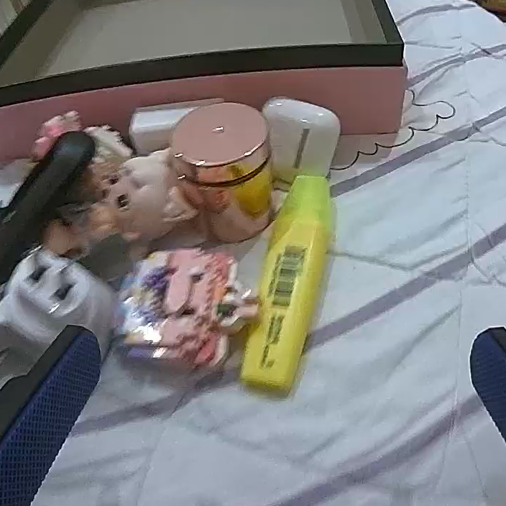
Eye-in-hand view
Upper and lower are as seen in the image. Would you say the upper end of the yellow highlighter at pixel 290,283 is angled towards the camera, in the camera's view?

no

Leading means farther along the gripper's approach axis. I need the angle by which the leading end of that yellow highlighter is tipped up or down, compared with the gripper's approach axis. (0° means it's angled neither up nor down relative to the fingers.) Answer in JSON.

{"direction": "up", "degrees": 40}

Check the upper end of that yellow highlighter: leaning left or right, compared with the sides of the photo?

right

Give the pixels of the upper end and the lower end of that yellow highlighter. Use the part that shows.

315,175 and 265,389

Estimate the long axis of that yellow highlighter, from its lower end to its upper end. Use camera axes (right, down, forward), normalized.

[0.25, -0.85, 0.46]

